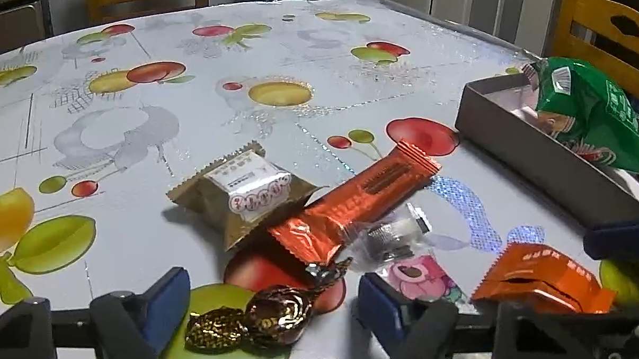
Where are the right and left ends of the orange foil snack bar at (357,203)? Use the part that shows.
(429,150) and (283,253)
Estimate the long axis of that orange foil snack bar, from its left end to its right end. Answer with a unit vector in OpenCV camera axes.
(0.68, -0.40, 0.61)
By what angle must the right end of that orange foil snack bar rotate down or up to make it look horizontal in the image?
turn it 36 deg down
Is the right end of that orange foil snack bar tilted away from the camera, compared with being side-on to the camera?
yes
